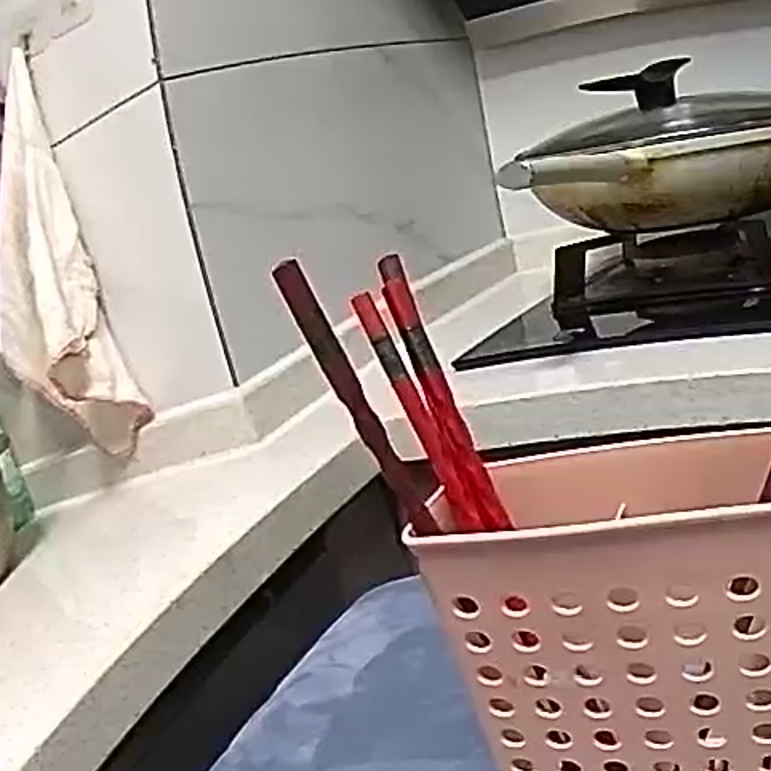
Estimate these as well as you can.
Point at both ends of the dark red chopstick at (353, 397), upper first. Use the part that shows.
(279, 262) and (431, 531)

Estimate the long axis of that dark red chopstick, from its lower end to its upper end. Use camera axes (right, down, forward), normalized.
x=-0.50, y=-0.86, z=-0.11

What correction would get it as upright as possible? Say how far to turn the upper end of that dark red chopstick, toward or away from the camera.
turn it toward the camera by 7 degrees

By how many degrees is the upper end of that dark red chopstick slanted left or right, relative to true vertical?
left by 12 degrees

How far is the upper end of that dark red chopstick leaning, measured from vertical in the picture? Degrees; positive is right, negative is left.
-29

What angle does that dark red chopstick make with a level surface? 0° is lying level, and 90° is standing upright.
77 degrees

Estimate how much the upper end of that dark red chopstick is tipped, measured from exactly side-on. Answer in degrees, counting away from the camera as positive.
-6

